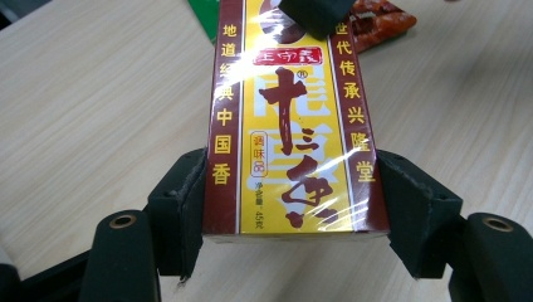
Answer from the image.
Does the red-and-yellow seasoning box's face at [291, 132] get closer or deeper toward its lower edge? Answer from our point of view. Closer
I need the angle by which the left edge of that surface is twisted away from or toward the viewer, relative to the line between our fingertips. 0 degrees
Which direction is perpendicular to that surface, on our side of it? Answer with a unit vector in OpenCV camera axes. x=0.00, y=-0.37, z=-0.93
